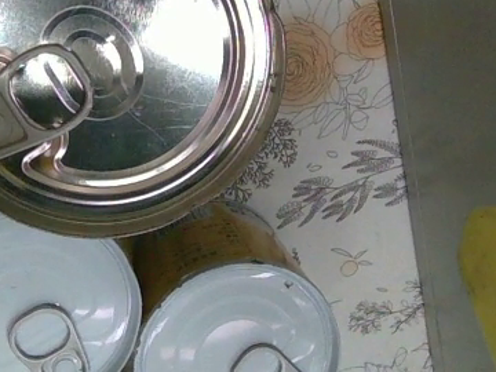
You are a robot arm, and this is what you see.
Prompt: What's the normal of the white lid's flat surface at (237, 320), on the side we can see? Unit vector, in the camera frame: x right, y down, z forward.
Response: x=0.31, y=0.33, z=-0.89

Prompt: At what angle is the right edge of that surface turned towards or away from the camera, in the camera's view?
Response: 20 deg away

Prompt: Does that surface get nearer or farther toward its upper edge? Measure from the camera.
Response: nearer

